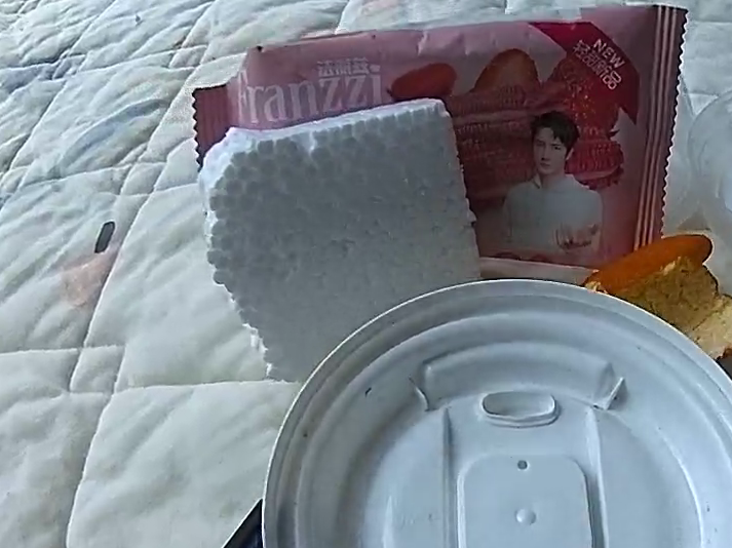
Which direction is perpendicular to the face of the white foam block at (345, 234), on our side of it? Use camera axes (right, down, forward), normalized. x=0.26, y=0.35, z=-0.90
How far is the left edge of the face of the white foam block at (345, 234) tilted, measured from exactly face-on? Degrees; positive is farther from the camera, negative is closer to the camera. -14
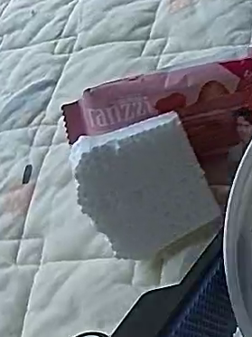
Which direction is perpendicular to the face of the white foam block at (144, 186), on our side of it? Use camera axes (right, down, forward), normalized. x=0.06, y=0.38, z=-0.92
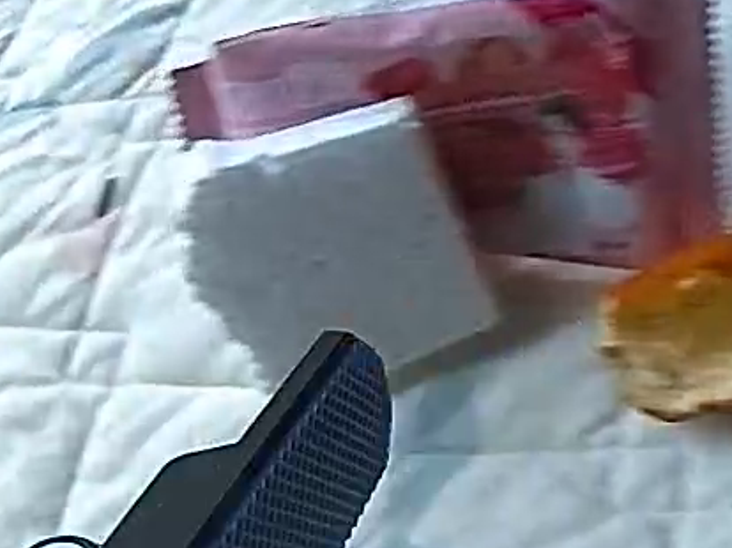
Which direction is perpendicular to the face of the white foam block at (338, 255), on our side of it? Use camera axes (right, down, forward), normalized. x=0.06, y=0.49, z=-0.87
